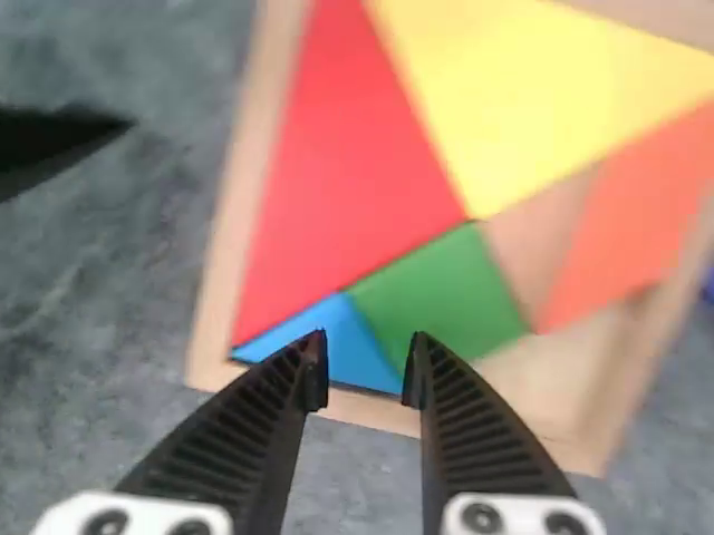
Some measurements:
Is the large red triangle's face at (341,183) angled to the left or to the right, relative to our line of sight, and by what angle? left by 3°
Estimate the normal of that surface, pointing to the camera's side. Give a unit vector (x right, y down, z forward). [-0.02, 0.28, -0.96]
